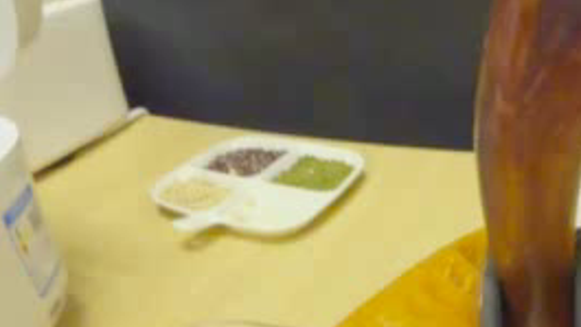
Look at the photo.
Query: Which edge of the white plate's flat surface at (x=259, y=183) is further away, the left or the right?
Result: The left edge.
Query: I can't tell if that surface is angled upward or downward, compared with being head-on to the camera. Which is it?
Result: Upward.
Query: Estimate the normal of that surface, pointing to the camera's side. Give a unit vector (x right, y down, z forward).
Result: (-0.12, -0.89, -0.44)
